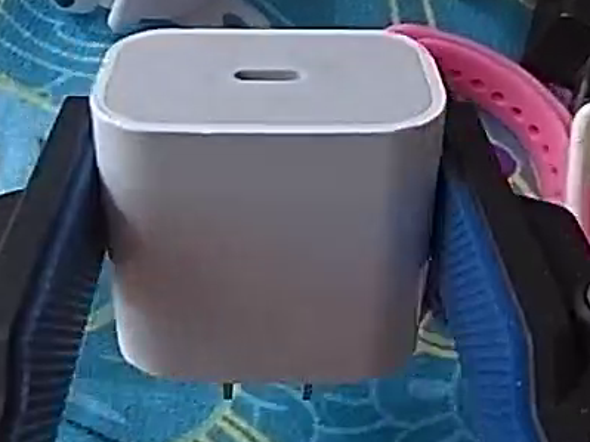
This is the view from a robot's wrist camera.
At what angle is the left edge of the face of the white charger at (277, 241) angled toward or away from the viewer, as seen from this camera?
Away by 1 deg
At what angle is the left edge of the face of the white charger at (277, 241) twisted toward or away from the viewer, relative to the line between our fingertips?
Away by 3 deg
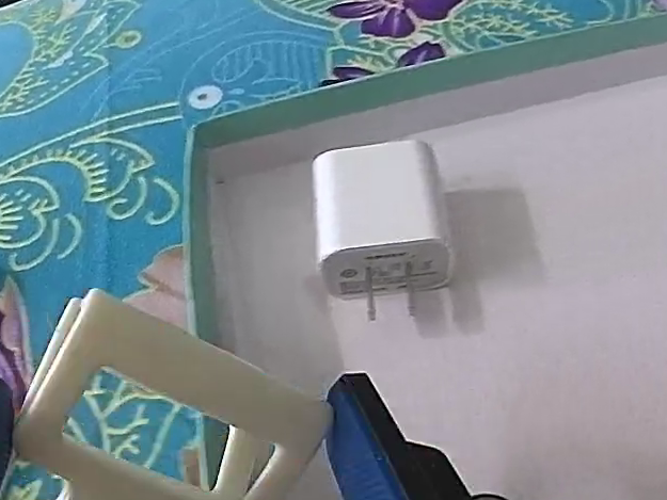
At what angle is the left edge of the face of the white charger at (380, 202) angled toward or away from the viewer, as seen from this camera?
Away by 5 deg
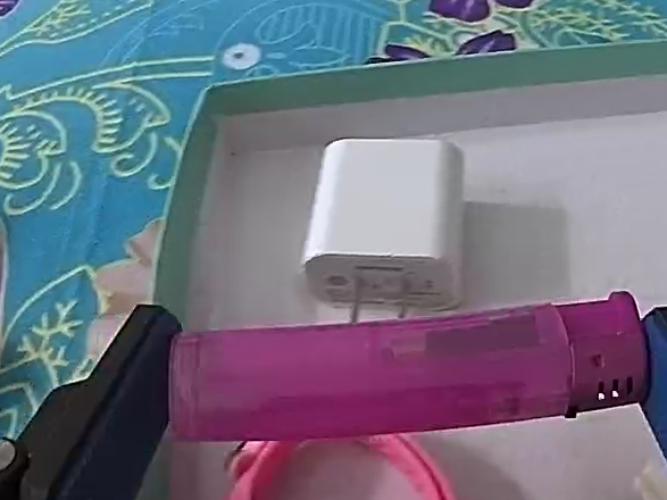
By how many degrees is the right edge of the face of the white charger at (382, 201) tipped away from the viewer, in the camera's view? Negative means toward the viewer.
-5
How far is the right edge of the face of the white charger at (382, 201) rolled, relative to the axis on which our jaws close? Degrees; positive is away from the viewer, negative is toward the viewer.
-3
